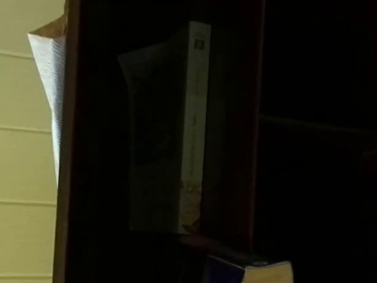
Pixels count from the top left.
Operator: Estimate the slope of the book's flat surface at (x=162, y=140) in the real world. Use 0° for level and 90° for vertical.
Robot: 21°.
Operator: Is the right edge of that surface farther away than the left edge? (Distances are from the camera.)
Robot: No.
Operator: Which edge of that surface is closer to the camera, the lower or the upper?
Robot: Lower.
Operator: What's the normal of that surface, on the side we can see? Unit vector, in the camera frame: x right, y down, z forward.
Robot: x=-0.83, y=-0.14, z=-0.55
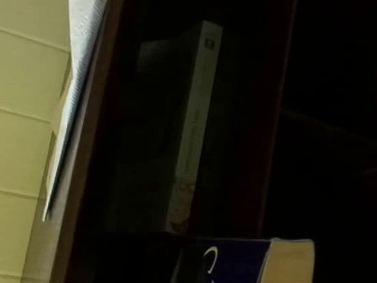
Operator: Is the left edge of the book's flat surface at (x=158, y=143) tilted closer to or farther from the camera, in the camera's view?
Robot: Farther.
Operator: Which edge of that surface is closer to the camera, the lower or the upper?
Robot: Lower.
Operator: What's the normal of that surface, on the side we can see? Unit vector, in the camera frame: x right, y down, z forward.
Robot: x=-0.76, y=-0.29, z=-0.58
